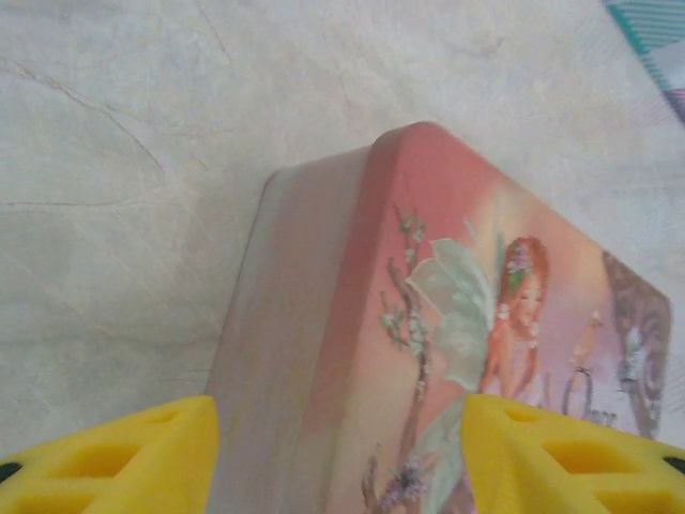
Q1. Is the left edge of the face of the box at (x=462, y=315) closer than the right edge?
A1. yep

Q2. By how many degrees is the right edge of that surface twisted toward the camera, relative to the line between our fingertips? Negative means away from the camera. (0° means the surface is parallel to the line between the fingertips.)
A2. -37

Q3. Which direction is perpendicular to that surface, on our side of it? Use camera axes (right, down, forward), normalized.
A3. x=0.61, y=0.01, z=-0.79

